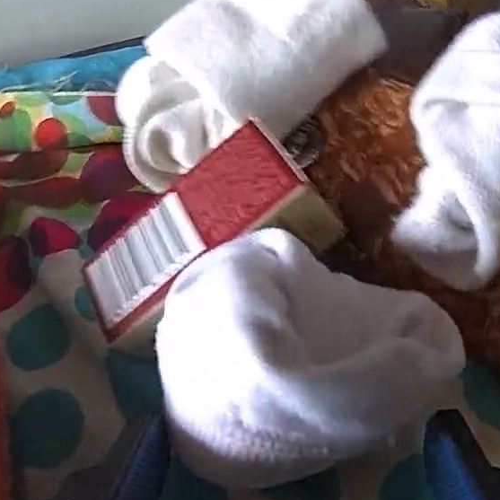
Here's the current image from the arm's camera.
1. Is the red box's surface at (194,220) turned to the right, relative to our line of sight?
no
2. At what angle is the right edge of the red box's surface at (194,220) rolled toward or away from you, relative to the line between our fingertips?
toward by 19°
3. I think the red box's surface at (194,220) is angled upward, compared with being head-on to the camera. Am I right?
yes
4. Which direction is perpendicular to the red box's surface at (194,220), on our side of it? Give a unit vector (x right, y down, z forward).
x=-0.39, y=-0.37, z=-0.84
